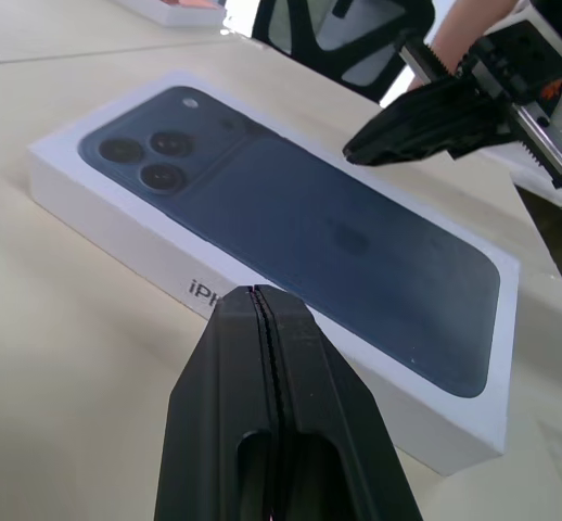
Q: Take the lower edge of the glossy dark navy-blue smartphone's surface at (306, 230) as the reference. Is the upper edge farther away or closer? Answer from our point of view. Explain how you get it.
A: Normal (right, down, forward): (0.38, -0.67, -0.64)
Result: Farther away
